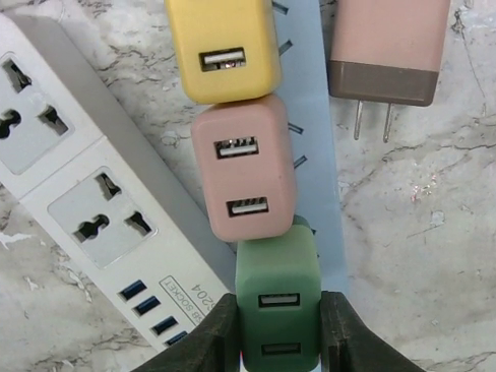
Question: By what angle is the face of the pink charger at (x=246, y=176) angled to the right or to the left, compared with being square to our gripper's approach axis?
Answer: 1° left.

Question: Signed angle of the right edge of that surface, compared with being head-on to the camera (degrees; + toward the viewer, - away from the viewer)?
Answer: 8

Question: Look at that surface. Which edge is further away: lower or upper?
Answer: Lower.

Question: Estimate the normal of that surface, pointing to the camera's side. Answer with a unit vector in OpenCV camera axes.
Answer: x=-0.13, y=0.25, z=-0.96

